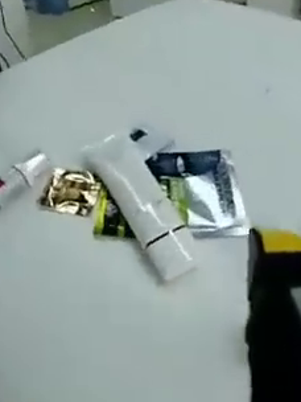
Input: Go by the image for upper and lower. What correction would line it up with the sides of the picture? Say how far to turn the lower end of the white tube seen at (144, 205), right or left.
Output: Turn it 31 degrees left.
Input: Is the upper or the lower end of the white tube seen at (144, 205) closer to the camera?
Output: Lower.
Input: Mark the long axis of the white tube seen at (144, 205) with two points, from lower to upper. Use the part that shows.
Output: (185, 272) and (103, 137)
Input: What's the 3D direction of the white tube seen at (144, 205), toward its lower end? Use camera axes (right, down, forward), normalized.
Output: (0.46, 0.73, -0.50)
